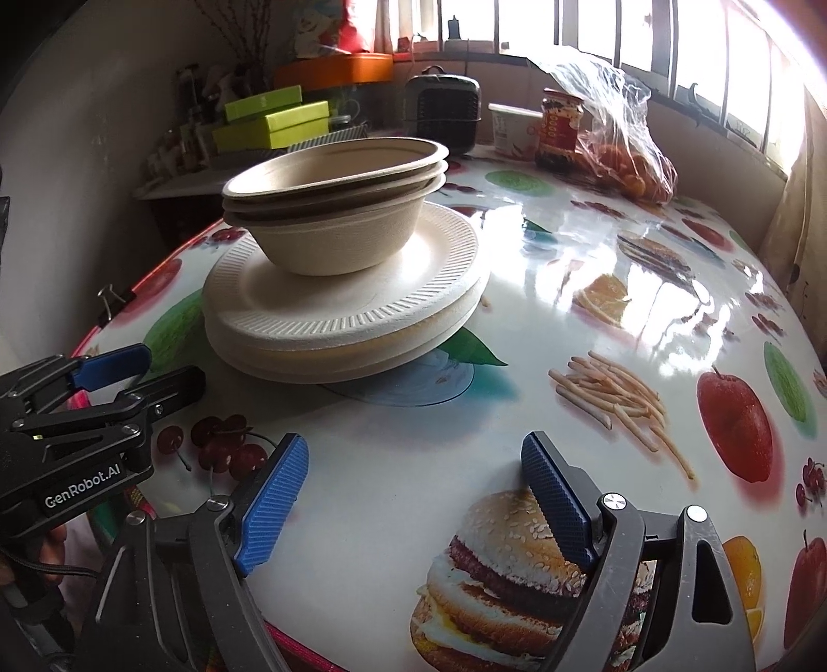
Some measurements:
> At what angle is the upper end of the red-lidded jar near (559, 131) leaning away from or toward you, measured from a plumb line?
0°.
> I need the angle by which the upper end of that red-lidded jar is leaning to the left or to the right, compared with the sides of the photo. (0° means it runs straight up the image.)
10° right.
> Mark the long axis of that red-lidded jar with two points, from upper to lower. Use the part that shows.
(566, 92) and (552, 170)
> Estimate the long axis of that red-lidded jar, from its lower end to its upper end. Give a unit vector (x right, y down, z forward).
x=0.02, y=-0.69, z=-0.72
